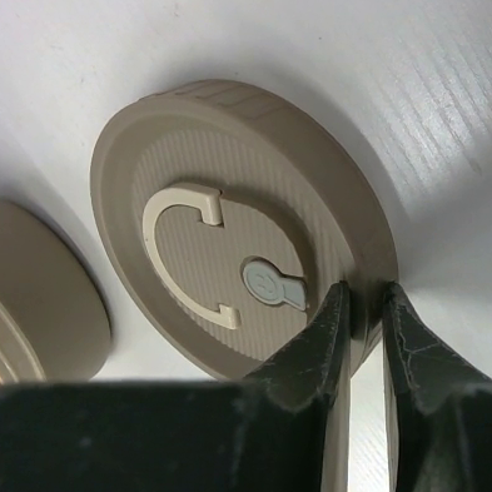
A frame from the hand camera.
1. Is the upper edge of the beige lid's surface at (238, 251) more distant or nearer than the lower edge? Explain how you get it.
Normal (right, down, forward): [-0.63, 0.49, -0.60]
Result: nearer
